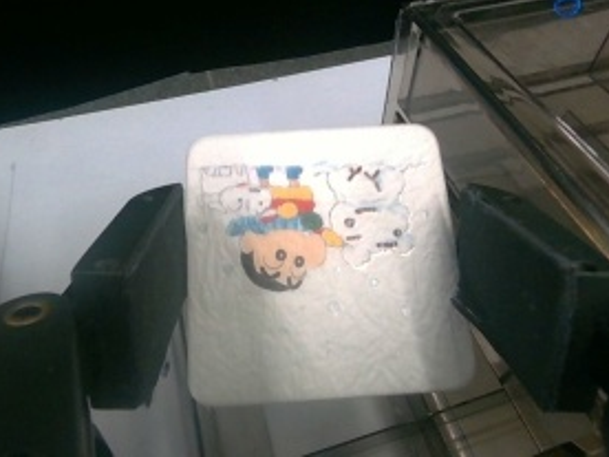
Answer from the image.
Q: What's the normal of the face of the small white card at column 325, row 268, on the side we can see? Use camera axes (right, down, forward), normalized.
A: (0.08, -0.13, -0.99)
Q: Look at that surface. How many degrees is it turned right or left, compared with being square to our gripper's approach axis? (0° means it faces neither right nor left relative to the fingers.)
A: 1° right
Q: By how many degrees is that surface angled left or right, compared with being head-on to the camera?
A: 7° right
